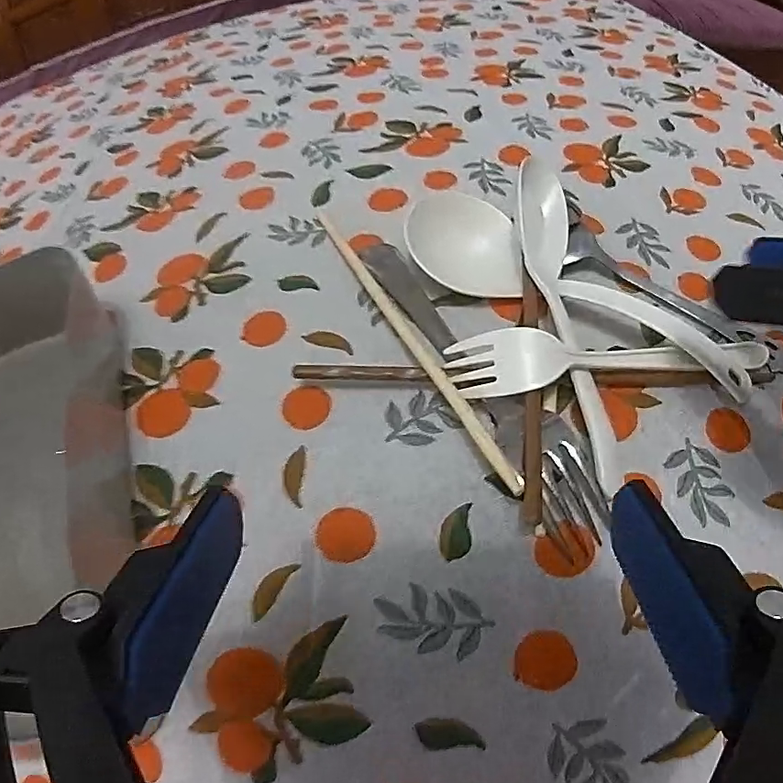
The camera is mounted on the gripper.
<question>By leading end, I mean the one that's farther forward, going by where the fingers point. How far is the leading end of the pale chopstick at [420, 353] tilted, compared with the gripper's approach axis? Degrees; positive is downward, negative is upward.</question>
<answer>-30</answer>
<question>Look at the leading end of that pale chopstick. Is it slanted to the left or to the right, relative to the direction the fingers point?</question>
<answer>Left</answer>
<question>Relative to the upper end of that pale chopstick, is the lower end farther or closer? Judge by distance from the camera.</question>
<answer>Closer</answer>
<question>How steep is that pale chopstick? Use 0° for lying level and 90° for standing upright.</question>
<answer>4 degrees</answer>
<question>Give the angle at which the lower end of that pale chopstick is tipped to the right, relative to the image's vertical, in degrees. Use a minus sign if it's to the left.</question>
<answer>36</answer>
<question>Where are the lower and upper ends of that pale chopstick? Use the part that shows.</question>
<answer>[523, 493] and [318, 212]</answer>
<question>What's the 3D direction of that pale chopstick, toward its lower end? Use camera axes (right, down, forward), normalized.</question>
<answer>[0.44, 0.68, -0.59]</answer>
